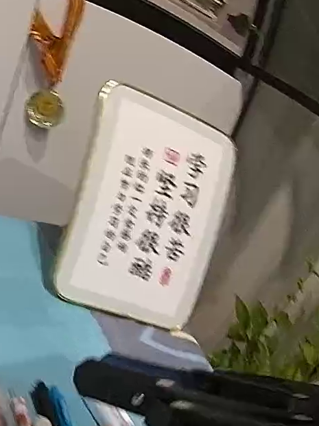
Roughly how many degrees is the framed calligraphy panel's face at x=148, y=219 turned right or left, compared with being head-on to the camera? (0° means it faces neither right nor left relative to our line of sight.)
right by 29°

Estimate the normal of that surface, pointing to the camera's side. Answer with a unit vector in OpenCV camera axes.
[0.50, 0.09, -0.86]

